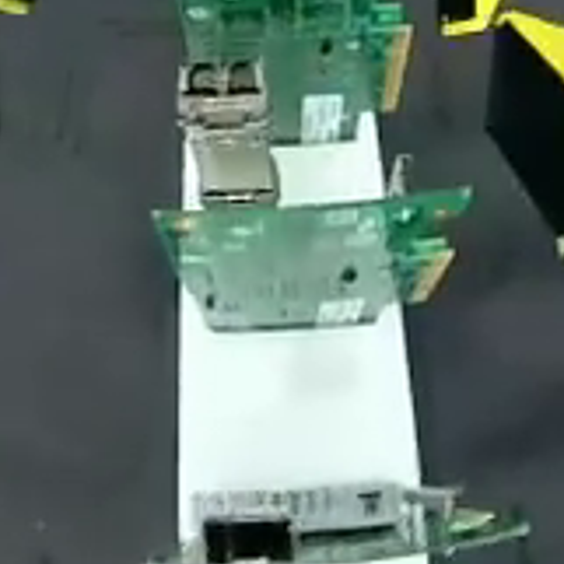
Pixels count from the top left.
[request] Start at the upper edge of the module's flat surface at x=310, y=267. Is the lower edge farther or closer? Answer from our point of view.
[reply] Farther
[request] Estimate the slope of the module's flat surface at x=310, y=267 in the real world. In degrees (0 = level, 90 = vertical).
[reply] 88°
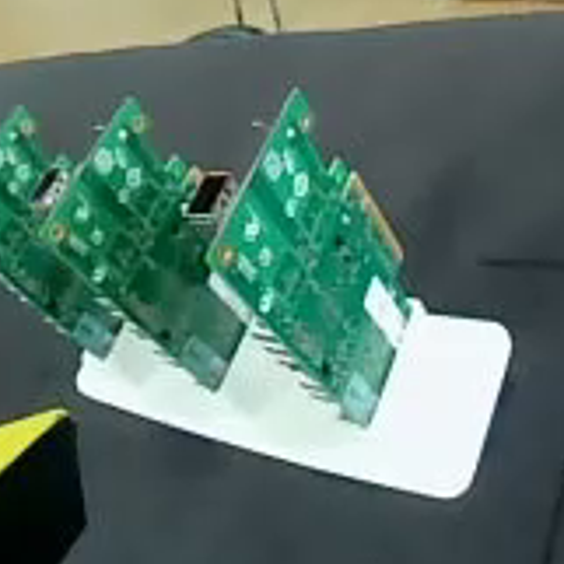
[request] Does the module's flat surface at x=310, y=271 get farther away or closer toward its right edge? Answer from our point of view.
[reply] Farther away
